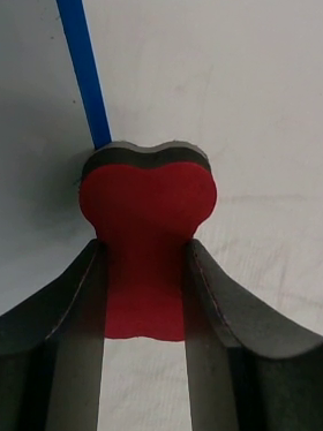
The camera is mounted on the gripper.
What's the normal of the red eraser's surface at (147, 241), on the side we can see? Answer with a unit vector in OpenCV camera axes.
x=0.05, y=0.44, z=-0.90
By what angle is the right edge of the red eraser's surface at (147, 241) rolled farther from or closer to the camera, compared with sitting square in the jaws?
Farther by 2 degrees
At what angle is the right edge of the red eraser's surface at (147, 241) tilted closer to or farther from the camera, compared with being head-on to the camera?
Farther by 2 degrees
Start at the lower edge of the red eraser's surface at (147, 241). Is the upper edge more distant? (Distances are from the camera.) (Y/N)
N
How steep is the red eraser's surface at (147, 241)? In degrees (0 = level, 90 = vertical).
25 degrees
